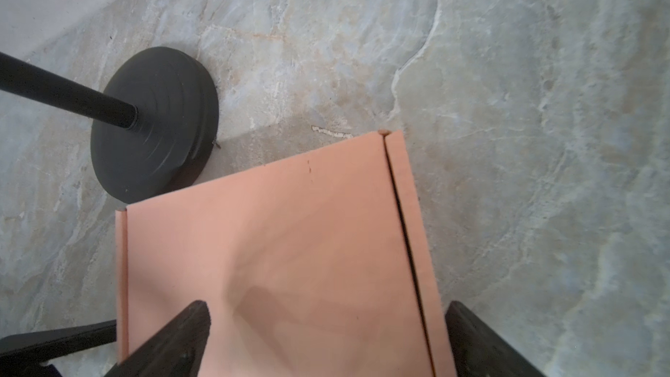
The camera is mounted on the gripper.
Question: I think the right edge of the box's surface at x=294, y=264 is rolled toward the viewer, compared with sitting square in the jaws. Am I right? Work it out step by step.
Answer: Normal (right, down, forward): (-0.27, -0.08, -0.96)
Line between the fingertips: (1.00, -0.01, 0.07)
Result: yes

